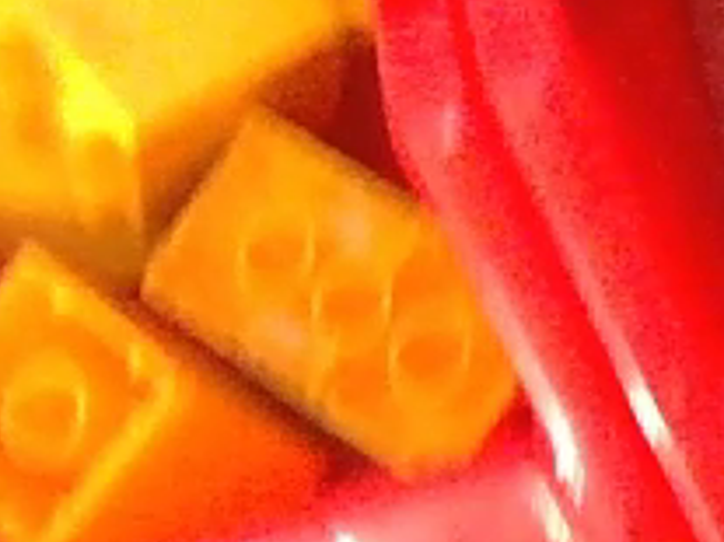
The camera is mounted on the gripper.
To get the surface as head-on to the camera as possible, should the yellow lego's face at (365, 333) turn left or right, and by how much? turn it right by 34°
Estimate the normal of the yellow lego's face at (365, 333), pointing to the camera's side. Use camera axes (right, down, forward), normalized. (-0.52, -0.40, -0.75)
